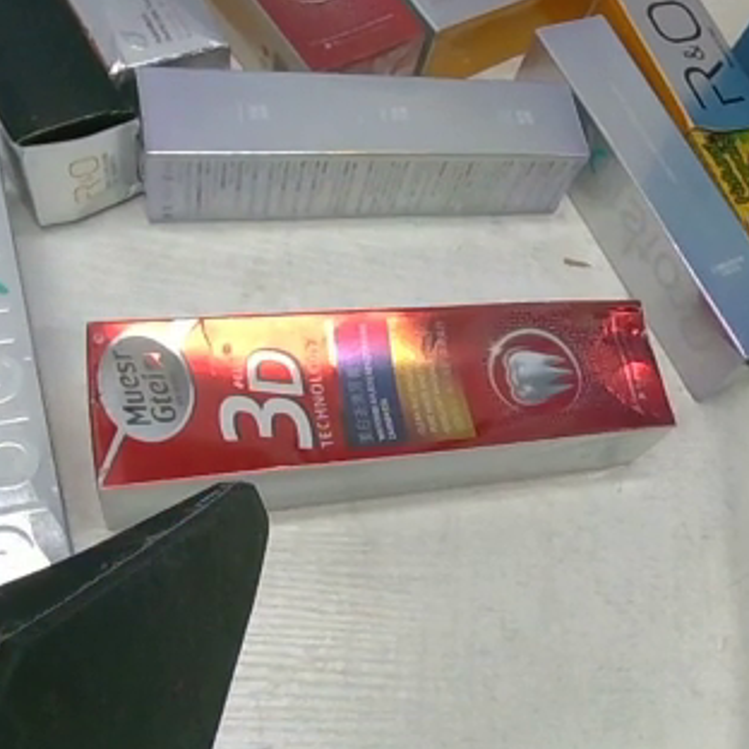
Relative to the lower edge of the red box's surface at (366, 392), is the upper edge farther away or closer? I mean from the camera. farther away
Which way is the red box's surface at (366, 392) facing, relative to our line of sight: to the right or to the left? right
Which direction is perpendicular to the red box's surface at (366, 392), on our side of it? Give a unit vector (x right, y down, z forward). (0.17, -0.41, -0.90)
